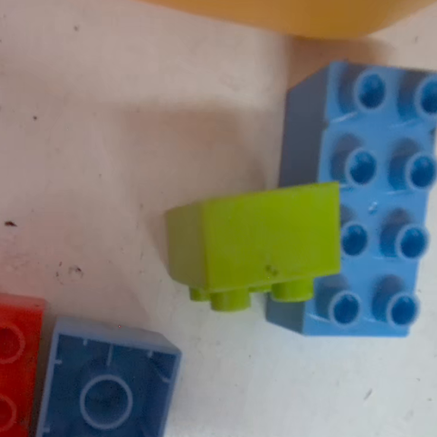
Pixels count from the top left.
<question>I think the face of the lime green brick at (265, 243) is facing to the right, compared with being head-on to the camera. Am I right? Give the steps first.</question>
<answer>Normal (right, down, forward): [0.36, -0.06, -0.93]
Result: yes</answer>
